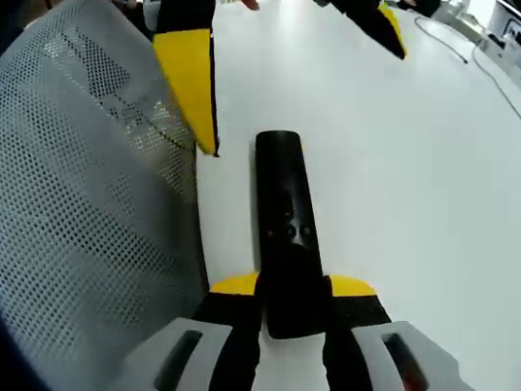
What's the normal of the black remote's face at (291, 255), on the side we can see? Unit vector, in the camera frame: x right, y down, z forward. [-0.13, -0.37, -0.92]
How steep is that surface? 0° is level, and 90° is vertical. 2°
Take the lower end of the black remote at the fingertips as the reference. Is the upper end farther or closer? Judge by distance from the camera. farther
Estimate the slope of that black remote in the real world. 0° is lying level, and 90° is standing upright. 1°
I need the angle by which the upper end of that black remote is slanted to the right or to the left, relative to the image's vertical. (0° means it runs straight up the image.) 6° to the left
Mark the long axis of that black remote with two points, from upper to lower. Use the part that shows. (276, 130) and (298, 337)
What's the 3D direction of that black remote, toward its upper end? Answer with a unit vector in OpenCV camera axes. [-0.04, -0.92, 0.39]
